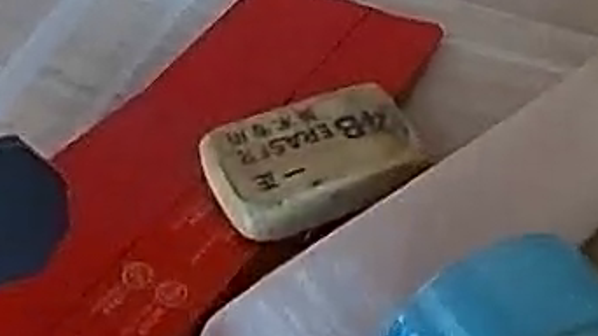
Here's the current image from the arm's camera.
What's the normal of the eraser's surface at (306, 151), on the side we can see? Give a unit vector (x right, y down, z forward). x=-0.05, y=-0.68, z=-0.73
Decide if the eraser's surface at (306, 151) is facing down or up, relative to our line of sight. Up.
